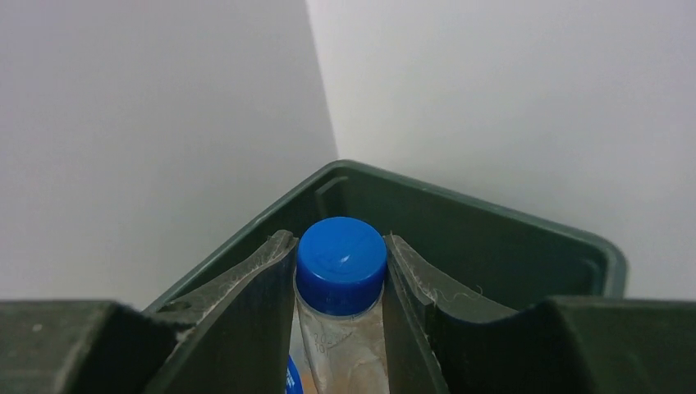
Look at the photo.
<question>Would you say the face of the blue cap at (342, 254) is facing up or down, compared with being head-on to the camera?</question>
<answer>up</answer>
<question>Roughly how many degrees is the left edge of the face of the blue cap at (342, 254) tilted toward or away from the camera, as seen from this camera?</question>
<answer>1° away from the camera</answer>
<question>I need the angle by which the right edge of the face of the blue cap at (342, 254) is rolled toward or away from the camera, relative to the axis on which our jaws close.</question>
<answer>0°</answer>
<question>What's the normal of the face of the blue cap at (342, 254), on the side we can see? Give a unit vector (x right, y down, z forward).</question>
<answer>x=0.00, y=-0.76, z=-0.65</answer>
